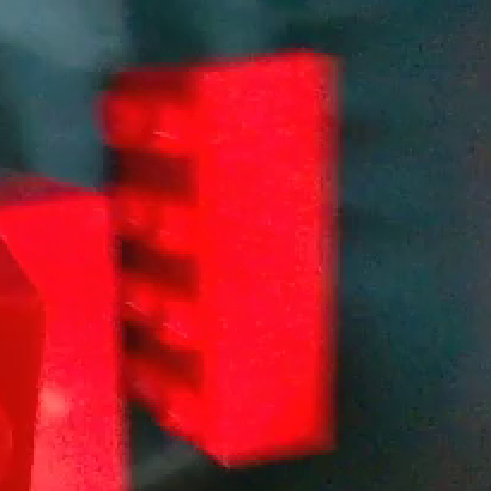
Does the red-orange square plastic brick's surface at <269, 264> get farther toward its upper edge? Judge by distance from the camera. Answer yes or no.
no
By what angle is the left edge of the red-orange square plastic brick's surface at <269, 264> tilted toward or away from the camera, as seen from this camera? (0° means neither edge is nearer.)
toward by 33°
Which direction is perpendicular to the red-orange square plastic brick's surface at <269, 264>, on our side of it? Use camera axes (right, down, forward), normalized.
[0.52, 0.14, -0.85]
